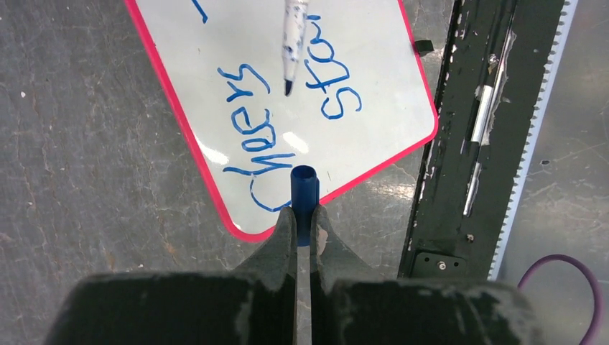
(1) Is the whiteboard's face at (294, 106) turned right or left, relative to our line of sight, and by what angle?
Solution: 31 degrees right
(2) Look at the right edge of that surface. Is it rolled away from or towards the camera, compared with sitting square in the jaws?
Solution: away
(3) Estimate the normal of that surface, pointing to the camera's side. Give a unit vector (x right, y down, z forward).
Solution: x=0.53, y=-0.07, z=-0.85
